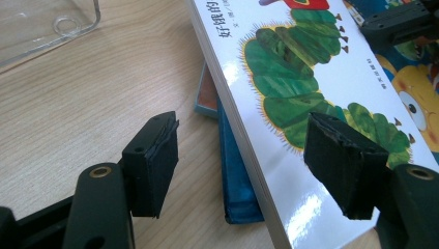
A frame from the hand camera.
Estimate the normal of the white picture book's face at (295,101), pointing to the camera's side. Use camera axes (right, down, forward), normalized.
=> [0.29, -0.33, -0.90]
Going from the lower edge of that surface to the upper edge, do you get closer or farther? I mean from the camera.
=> farther
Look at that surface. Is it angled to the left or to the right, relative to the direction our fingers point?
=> right
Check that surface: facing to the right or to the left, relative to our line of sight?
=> right
